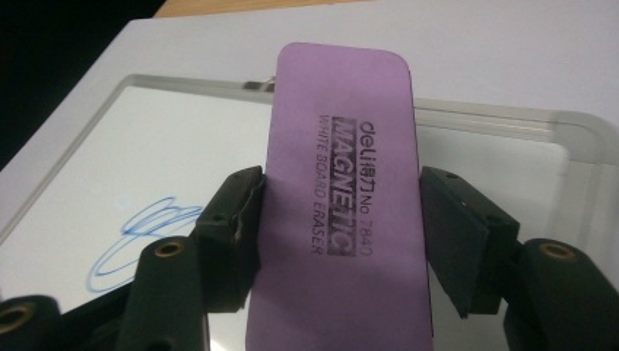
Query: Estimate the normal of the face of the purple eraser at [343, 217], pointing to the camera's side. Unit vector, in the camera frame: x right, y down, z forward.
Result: (0.00, -0.36, -0.93)
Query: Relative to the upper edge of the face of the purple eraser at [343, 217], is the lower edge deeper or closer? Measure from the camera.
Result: closer
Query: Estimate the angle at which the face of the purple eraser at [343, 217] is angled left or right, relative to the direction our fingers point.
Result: 1° left
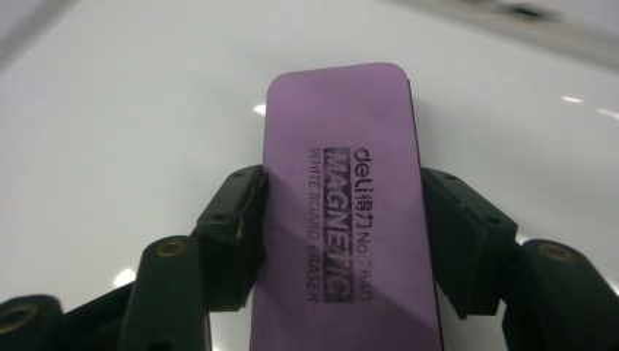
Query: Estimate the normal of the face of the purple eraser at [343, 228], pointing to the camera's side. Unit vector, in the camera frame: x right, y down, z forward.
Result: (-0.15, -0.31, -0.94)
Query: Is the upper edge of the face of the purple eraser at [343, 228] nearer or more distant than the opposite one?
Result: more distant
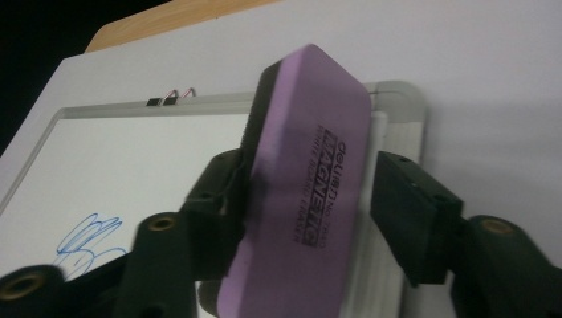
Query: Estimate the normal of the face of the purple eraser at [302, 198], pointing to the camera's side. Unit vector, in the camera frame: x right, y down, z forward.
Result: (0.60, -0.09, -0.79)
